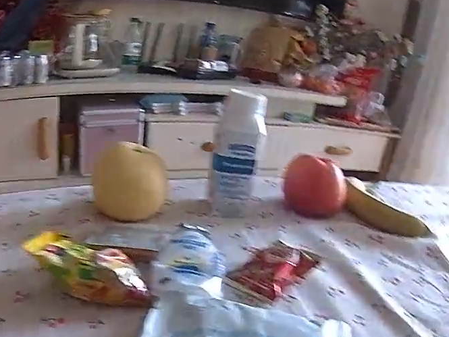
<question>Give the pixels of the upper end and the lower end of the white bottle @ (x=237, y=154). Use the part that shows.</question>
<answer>(x=250, y=91) and (x=225, y=217)</answer>
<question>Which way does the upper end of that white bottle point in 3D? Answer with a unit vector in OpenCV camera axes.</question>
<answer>[0.17, -0.96, -0.23]</answer>
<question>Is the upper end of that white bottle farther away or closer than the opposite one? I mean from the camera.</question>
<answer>Closer</answer>
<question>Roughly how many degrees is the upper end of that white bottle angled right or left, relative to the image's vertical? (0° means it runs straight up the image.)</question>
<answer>11 deg right</answer>
